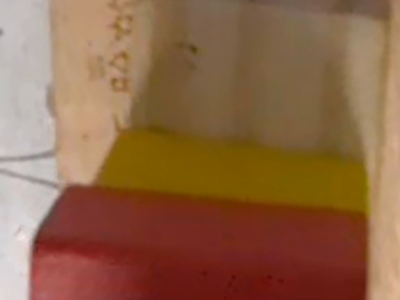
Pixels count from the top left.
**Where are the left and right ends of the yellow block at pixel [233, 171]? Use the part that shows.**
[97, 156] and [370, 185]

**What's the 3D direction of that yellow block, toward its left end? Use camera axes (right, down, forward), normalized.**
(-0.99, -0.10, 0.06)

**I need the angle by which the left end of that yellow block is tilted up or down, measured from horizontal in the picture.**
6° up

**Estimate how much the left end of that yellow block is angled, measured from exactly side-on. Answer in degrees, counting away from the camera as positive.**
2

